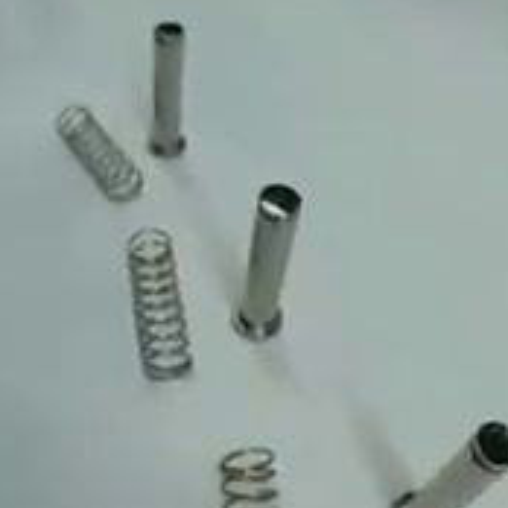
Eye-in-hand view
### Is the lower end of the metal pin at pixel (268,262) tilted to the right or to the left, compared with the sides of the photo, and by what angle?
10 degrees to the left.

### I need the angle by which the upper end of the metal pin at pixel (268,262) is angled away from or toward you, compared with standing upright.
1 degree toward me.

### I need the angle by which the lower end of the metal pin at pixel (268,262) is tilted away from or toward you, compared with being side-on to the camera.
51 degrees away from me.

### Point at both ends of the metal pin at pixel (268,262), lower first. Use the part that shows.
(253,340) and (282,184)

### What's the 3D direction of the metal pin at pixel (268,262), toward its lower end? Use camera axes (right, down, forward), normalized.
[-0.10, 0.65, 0.75]

